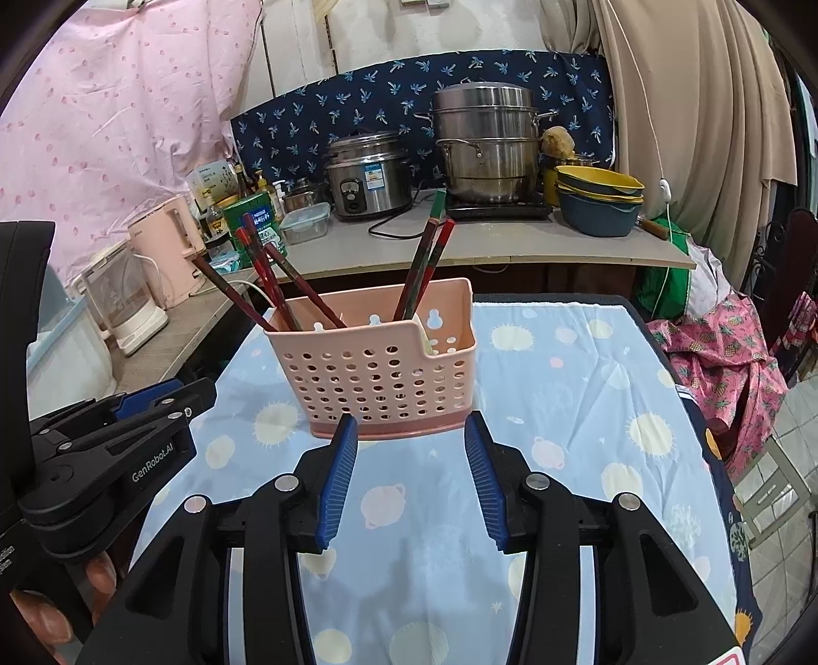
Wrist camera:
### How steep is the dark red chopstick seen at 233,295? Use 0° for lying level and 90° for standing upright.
69°.

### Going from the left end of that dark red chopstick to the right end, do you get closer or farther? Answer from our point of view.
Farther.

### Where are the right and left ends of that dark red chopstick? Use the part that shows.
275,334 and 193,255

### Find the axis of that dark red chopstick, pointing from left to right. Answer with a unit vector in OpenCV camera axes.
(0.35, 0.55, 0.76)

